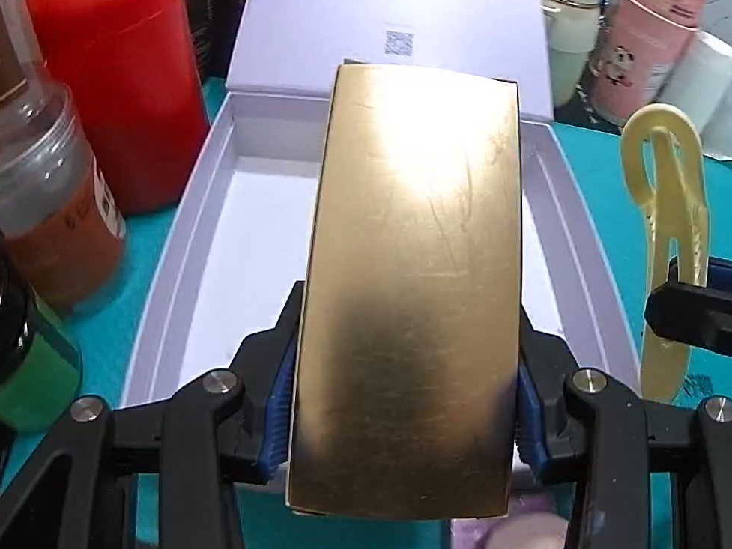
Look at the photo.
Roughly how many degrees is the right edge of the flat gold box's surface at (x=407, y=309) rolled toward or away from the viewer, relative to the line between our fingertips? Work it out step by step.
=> Normal (right, down, forward): x=0.04, y=-0.15, z=-0.99
Line between the fingertips: x=1.00, y=0.01, z=-0.05
Result: Away by 5 deg.
